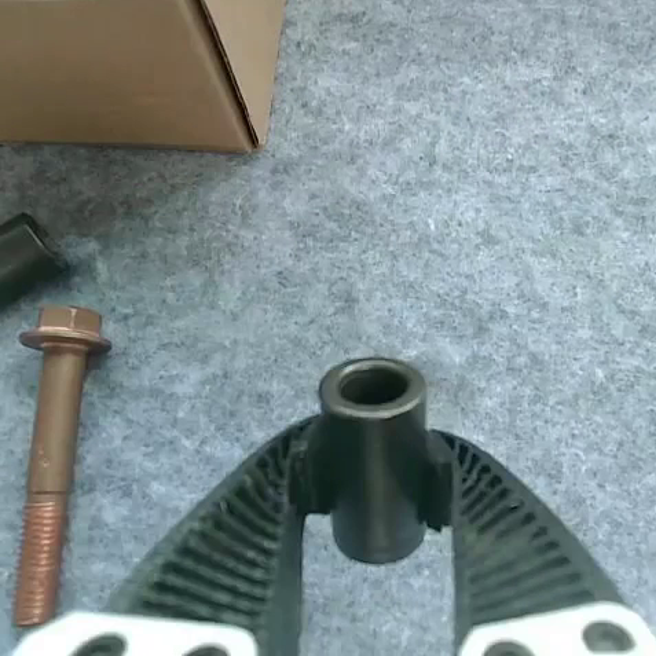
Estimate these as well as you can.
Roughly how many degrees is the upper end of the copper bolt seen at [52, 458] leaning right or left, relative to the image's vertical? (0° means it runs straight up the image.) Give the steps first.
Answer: Ends: upper [73, 307]; lower [33, 624]
Result: 7 deg right
